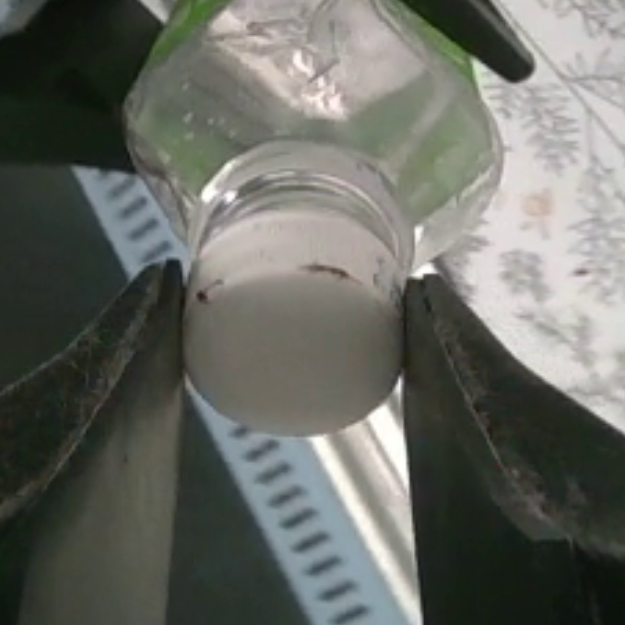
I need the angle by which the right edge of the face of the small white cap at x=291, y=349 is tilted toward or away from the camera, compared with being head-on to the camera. 0°.
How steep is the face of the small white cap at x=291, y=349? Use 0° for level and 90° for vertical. 35°.
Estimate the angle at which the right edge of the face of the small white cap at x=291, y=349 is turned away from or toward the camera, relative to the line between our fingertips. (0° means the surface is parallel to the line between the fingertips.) 1° away.
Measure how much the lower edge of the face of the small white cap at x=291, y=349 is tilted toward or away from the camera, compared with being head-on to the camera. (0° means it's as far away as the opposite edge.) 36° away.
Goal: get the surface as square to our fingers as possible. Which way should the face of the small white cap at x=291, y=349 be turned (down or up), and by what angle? Turn it 25° down.
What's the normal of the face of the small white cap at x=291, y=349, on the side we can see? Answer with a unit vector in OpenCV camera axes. (0.02, 0.56, -0.83)
